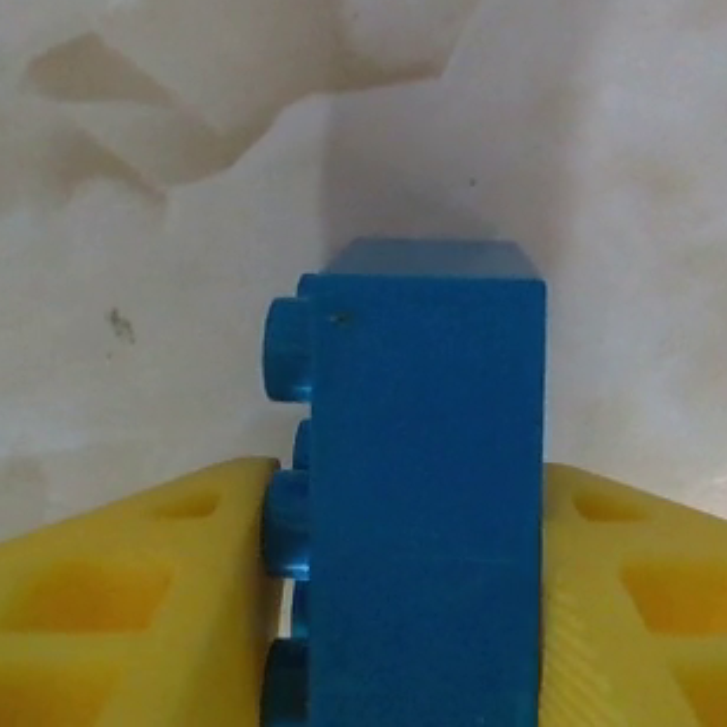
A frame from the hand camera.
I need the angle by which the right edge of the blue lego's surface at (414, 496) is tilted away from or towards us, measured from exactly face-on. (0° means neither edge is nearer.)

towards by 2 deg

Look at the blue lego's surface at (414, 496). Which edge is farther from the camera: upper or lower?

lower

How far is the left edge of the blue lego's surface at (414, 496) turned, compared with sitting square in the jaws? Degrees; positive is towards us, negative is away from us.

-3

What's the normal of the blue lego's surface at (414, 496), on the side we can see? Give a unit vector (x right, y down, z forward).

x=-0.09, y=0.15, z=-0.98

